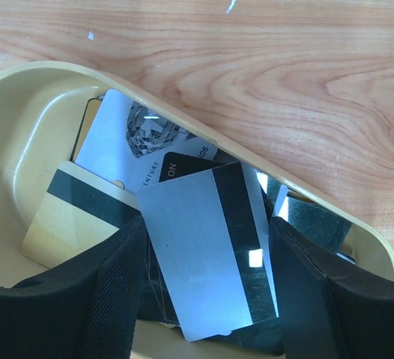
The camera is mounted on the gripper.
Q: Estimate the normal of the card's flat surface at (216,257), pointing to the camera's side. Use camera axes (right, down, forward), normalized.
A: x=-0.02, y=0.24, z=-0.97
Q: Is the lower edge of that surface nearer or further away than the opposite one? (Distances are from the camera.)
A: Further away
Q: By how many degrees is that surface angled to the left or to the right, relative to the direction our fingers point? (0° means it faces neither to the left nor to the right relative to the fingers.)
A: Right by 3°
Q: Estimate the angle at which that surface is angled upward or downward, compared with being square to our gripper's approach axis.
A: Up by 35°
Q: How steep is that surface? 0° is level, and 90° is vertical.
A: 2°
